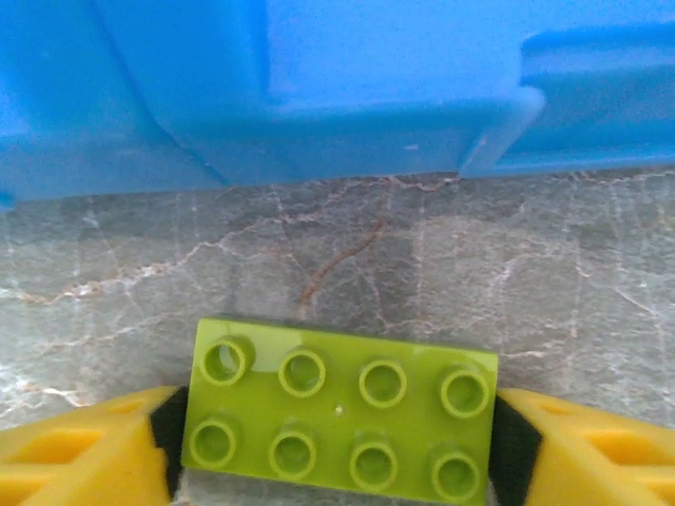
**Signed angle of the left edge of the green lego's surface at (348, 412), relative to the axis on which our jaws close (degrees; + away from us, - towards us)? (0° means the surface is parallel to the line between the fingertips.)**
1

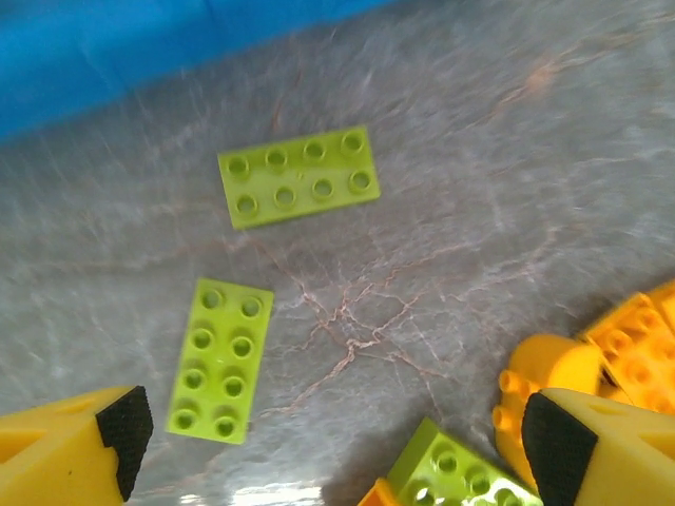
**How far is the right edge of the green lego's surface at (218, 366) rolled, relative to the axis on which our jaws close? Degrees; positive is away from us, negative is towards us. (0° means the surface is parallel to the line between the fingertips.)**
6

